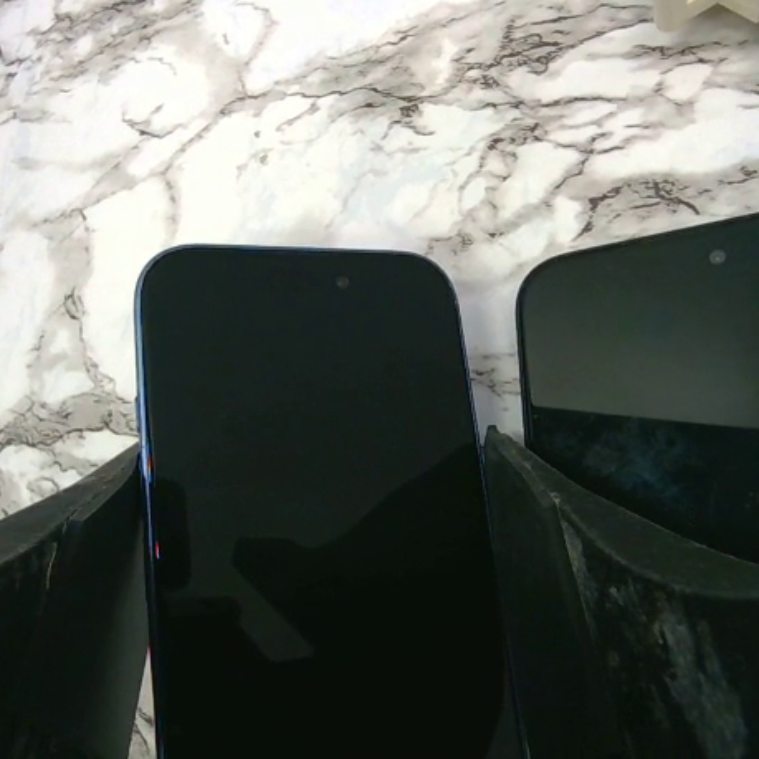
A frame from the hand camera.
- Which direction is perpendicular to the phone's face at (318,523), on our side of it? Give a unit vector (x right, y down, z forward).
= (0.32, -0.23, -0.92)
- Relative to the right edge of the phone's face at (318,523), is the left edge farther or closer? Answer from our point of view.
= Closer.
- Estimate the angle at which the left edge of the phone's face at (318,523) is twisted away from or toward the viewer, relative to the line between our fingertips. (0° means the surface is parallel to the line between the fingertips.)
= Toward by 17°.
